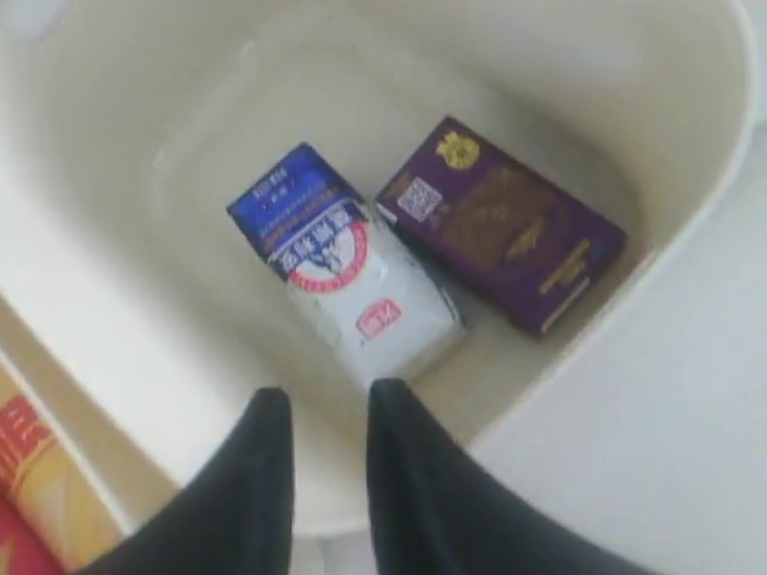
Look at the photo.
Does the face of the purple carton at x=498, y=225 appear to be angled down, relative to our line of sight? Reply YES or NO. NO
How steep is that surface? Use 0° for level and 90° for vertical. 3°
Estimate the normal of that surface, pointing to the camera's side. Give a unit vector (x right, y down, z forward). (-0.21, -0.22, -0.95)
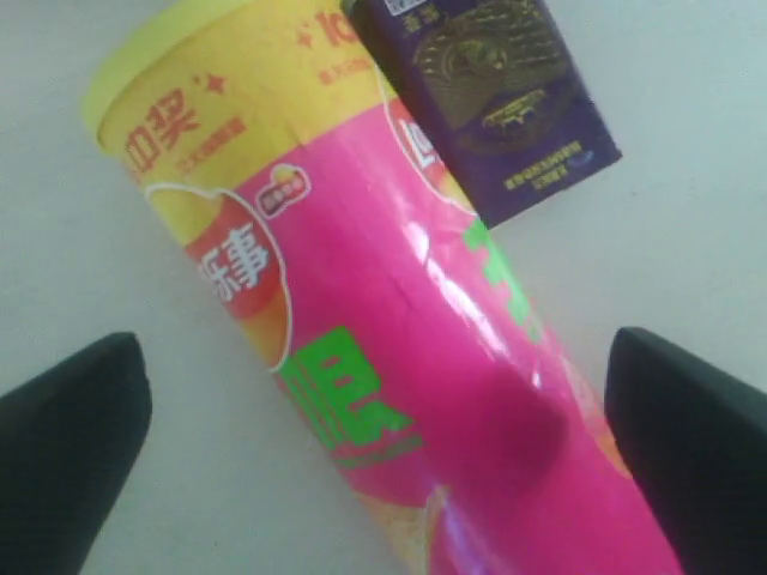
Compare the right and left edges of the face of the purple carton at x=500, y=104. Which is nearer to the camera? left
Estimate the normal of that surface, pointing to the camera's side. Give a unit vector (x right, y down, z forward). (0.16, 0.01, -0.99)
